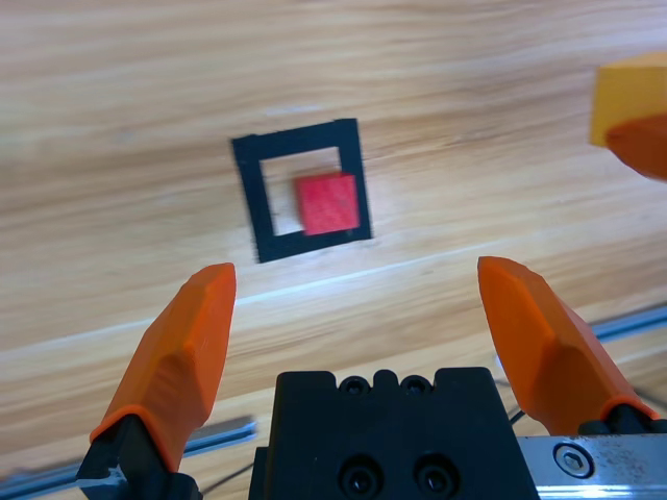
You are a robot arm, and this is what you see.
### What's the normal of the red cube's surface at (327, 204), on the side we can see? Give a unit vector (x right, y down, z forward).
(0.22, 0.33, -0.92)

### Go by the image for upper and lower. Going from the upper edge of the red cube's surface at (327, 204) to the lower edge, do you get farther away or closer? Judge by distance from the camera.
farther away

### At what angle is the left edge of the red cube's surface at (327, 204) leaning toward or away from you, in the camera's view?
12 degrees toward me

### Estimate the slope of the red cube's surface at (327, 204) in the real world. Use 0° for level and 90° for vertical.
6 degrees

